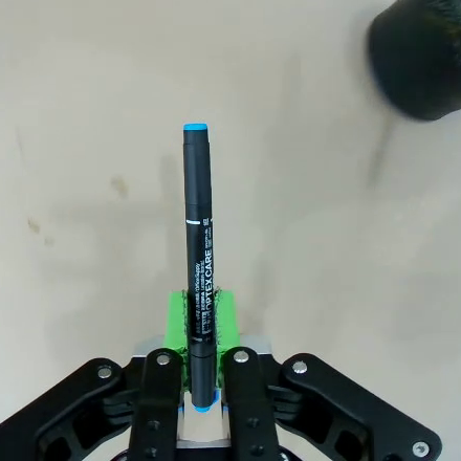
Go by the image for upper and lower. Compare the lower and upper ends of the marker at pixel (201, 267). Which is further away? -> lower
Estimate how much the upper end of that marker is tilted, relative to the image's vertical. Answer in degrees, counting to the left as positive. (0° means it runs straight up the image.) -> 0
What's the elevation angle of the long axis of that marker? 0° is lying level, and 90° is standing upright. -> 3 deg
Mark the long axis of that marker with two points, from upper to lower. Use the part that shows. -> (199, 123) and (201, 411)
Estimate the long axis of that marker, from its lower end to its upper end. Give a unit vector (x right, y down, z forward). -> (0.00, -0.99, -0.15)
